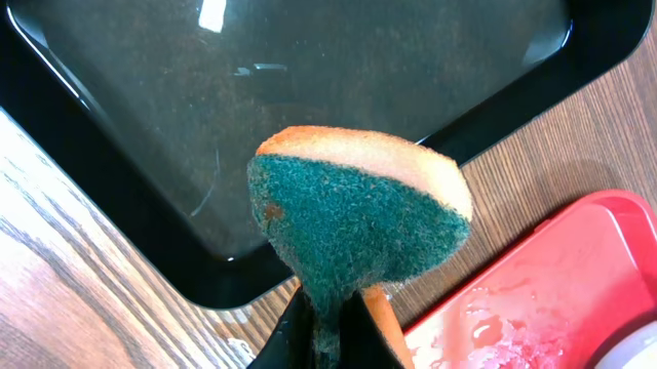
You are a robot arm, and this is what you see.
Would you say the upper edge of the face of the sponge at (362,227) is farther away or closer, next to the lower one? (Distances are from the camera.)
Closer
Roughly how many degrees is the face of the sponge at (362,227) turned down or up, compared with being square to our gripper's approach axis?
Up by 17 degrees
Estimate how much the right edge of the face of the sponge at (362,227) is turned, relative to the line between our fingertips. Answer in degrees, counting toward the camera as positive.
2
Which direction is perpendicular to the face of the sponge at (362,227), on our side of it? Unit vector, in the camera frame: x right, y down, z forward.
(-0.04, 0.15, -0.99)
